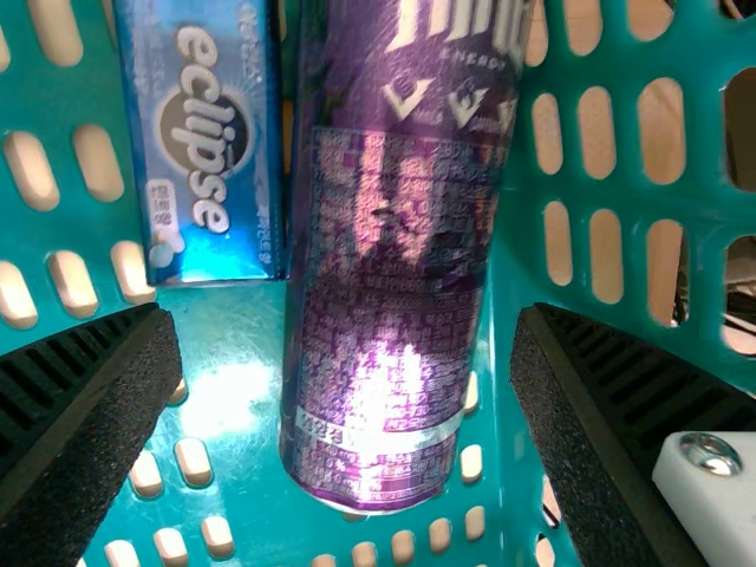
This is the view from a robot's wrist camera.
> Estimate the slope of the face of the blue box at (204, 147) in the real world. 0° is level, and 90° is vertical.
3 degrees
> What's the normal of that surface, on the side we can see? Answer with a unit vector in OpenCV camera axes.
(0.25, 0.27, -0.93)
